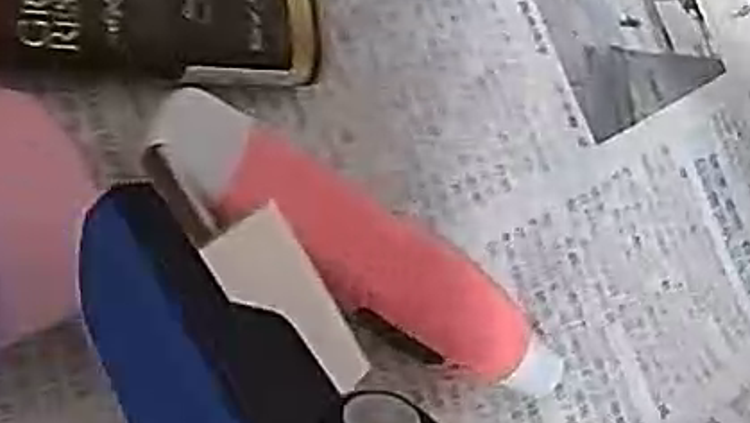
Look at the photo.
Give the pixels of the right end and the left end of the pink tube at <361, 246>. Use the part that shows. <554, 387> and <163, 105>
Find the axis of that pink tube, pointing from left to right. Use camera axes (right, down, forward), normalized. [0.75, 0.53, 0.40]
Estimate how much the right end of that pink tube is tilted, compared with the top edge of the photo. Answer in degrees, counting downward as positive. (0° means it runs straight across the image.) 36
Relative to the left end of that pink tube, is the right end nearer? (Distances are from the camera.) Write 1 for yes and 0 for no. 0
